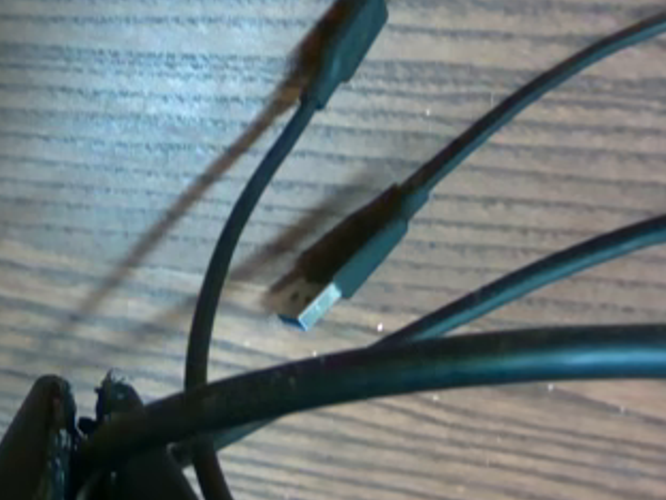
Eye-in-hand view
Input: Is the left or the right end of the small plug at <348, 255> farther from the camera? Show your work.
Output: Ends: left <283, 319>; right <417, 188>
Axis, right to left (right, down, forward): [-0.68, 0.70, -0.21]
Result: the right end
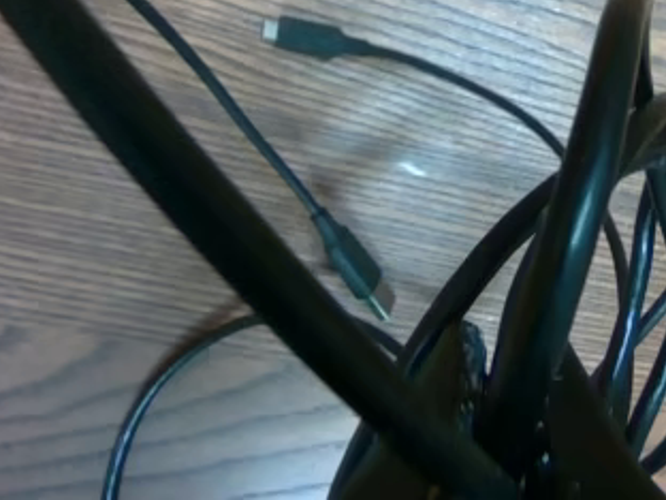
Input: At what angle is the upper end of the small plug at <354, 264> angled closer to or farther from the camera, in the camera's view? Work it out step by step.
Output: Ends: upper <318, 213>; lower <391, 316>
Axis, lower to upper (right, down, forward): [-0.58, -0.80, -0.17]
Result: 12 degrees closer to the camera
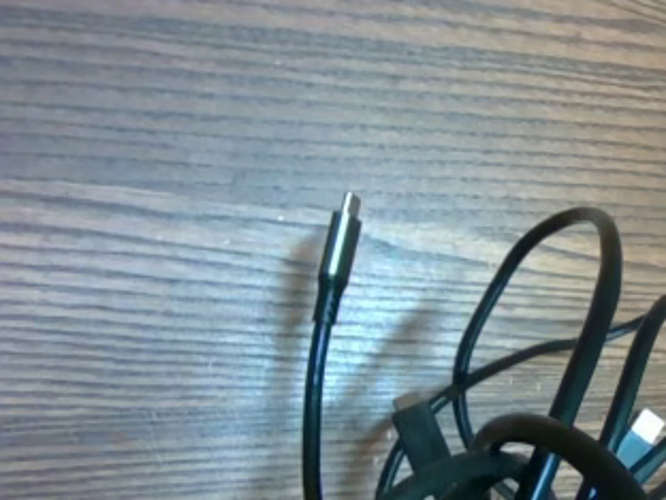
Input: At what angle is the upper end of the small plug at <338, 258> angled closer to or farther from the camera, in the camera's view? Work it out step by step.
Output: Ends: upper <353, 193>; lower <322, 322>
Axis, lower to upper (right, down, forward): [0.23, -0.93, 0.27]
Result: 15 degrees farther from the camera
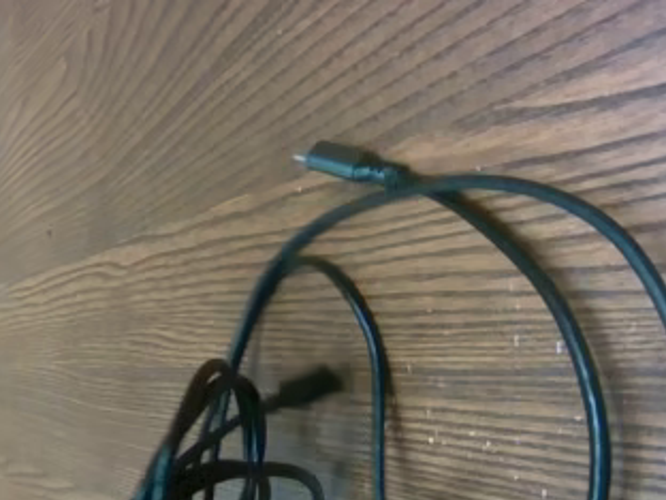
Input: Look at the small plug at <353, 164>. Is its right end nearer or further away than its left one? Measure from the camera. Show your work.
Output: Ends: right <410, 178>; left <297, 151>
Axis, left to right (right, down, forward): [0.71, 0.27, -0.65]
Result: nearer
